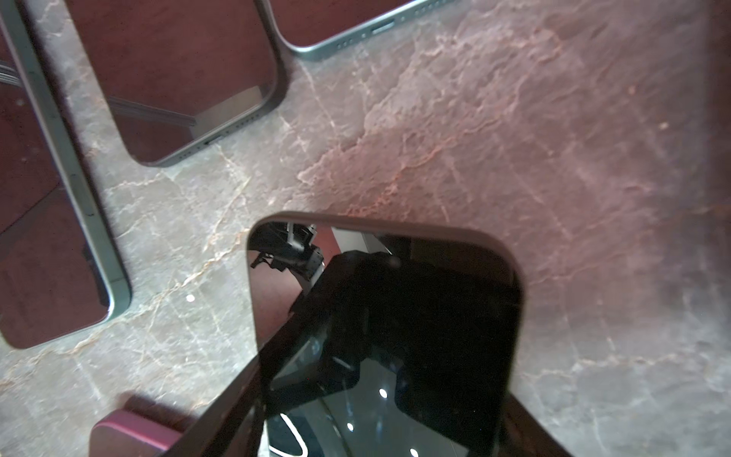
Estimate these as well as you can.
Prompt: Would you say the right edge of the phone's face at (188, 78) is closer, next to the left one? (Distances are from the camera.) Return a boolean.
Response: true

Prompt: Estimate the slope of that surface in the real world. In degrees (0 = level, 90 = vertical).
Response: 0°

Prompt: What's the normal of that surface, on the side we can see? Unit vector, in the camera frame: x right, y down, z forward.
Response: [-0.14, 0.13, -0.98]

